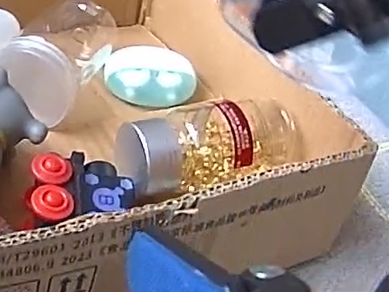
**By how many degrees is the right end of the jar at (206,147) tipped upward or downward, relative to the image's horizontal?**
15° upward

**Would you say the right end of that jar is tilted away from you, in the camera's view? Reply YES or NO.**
YES

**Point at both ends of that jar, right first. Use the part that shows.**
(296,121) and (115,170)

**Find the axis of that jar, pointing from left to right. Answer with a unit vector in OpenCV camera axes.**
[0.86, -0.21, 0.47]

